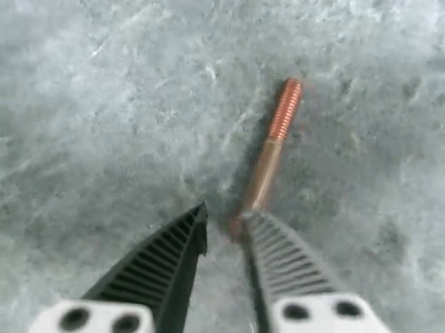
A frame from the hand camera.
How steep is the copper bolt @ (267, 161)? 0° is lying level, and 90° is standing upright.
1 deg
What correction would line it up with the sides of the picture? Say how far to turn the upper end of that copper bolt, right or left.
turn it 21 deg left
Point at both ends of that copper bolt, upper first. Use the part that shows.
(297, 80) and (237, 240)
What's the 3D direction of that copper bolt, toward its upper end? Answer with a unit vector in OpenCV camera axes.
[0.34, -0.94, -0.05]
